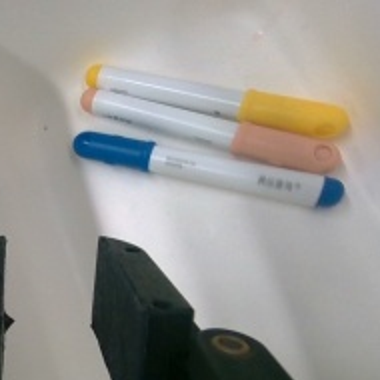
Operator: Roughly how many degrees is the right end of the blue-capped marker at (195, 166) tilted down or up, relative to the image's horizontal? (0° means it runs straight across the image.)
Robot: Down by 12°
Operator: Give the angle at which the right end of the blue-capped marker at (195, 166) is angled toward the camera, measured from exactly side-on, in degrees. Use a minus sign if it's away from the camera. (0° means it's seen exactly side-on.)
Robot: 5
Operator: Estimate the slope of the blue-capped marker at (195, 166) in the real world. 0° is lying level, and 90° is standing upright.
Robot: 2°
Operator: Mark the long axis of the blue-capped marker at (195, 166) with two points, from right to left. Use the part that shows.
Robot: (341, 198) and (74, 139)
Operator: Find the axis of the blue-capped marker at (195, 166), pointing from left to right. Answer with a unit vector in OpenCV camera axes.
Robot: [0.96, 0.27, -0.08]
